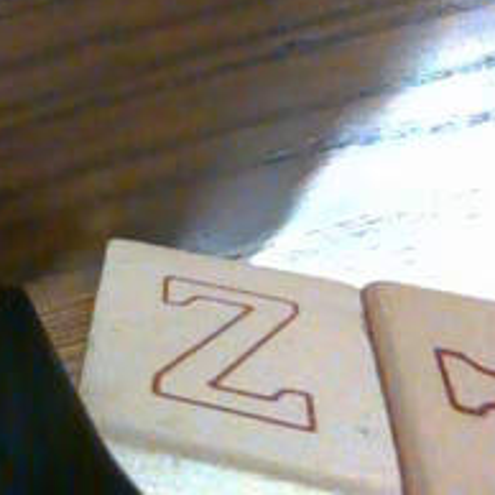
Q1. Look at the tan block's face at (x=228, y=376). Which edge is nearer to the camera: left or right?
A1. left

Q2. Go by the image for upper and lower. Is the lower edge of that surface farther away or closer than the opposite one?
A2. closer

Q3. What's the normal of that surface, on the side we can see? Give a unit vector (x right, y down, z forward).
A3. [0.22, -0.75, -0.62]

